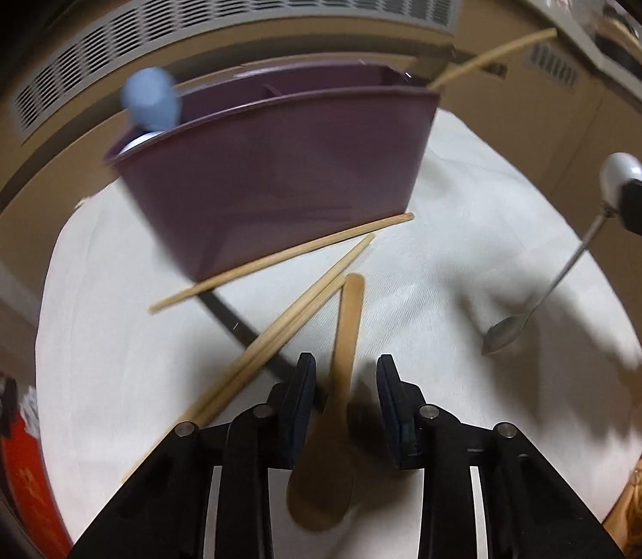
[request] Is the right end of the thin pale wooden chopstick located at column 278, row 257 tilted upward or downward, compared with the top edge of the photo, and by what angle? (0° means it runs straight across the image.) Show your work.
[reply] Ends: right column 413, row 214; left column 148, row 310
Result: 20° upward.
